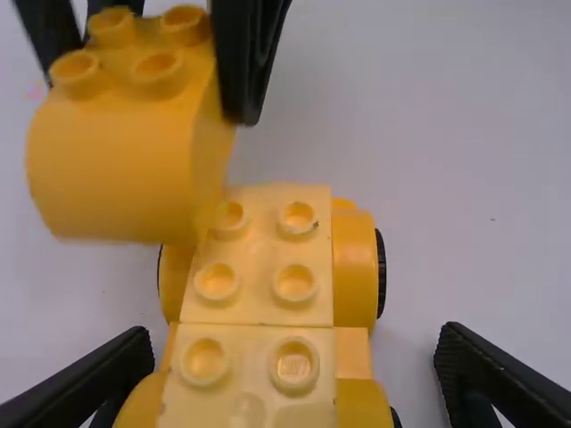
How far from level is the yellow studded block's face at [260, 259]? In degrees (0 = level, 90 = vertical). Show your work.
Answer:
Normal (right, down, forward): x=-0.08, y=-0.55, z=-0.83
Up: x=-0.06, y=-0.58, z=-0.81
Result: 3 degrees
